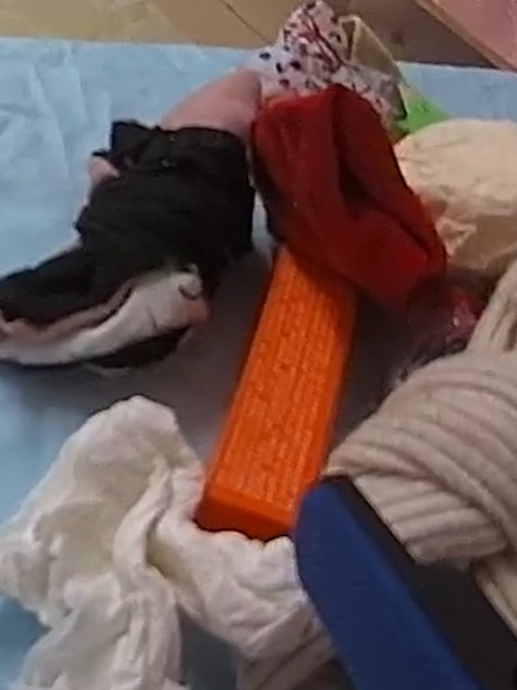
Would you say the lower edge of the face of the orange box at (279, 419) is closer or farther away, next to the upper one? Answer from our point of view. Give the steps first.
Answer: Normal (right, down, forward): (0.29, -0.63, -0.72)
Result: closer
